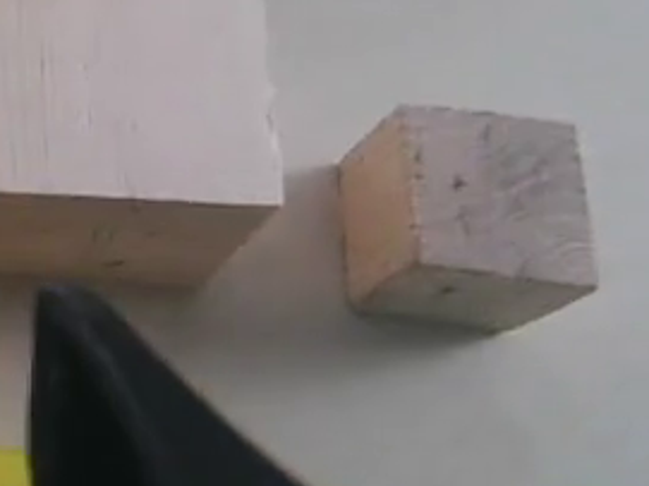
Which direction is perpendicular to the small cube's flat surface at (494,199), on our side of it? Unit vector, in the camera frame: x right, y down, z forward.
[0.35, -0.32, -0.88]
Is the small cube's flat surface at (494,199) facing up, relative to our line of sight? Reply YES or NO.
YES
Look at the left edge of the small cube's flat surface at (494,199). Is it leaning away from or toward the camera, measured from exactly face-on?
toward
